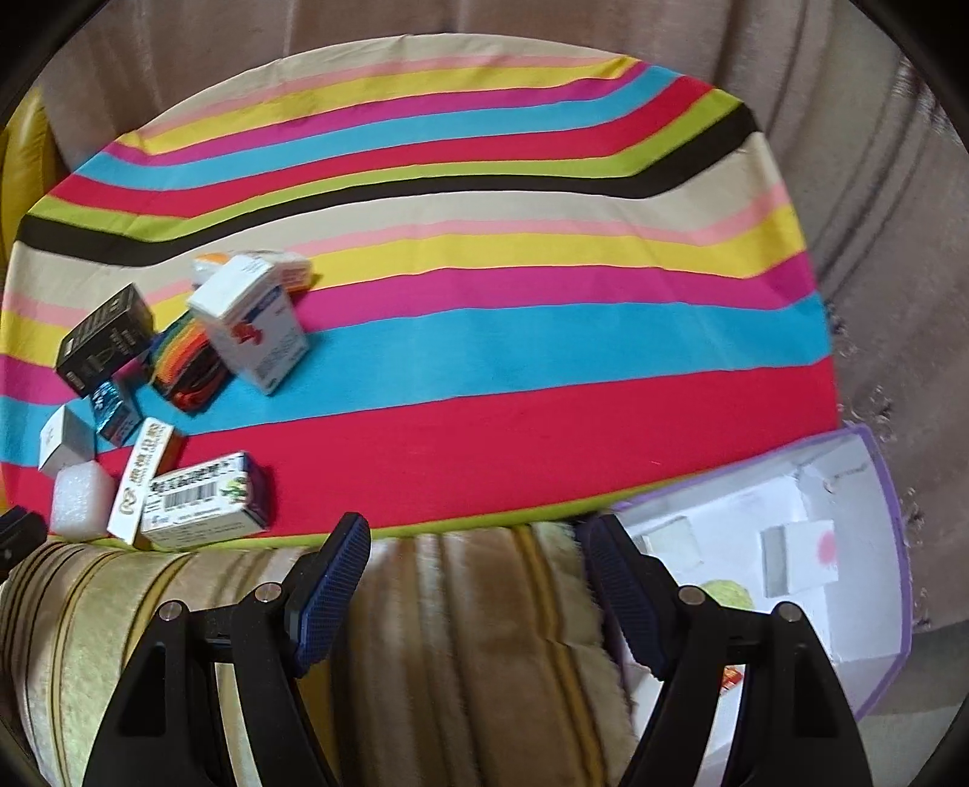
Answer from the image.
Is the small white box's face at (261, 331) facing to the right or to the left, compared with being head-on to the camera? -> To the right.
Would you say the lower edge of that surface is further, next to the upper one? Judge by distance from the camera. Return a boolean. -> True
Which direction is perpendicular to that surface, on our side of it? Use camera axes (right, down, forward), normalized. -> (0.89, 0.40, -0.20)
